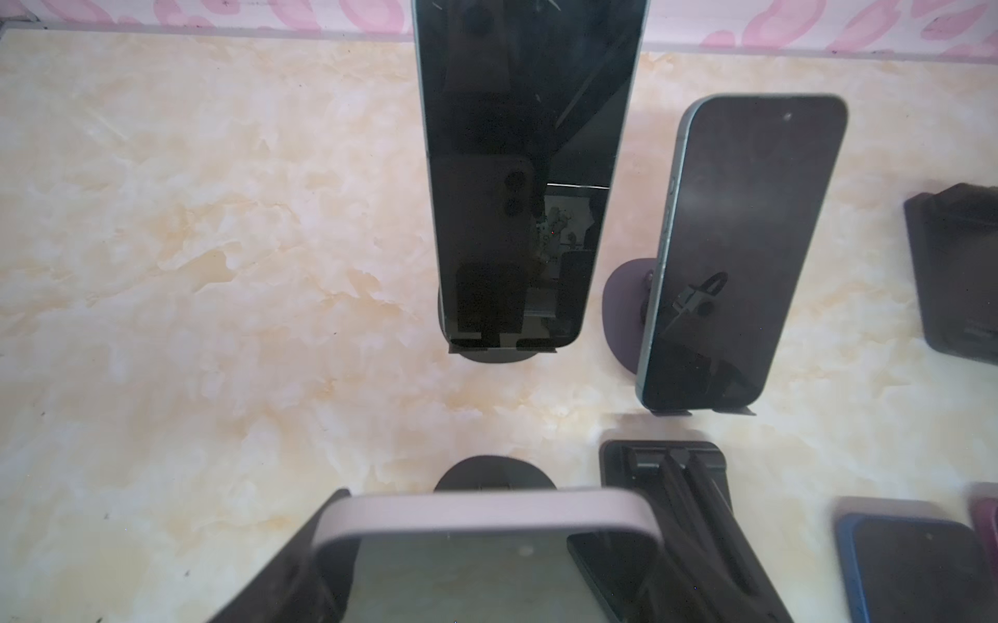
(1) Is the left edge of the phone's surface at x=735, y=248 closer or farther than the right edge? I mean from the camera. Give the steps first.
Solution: Normal (right, down, forward): [0.08, 0.38, -0.92]
Result: Closer
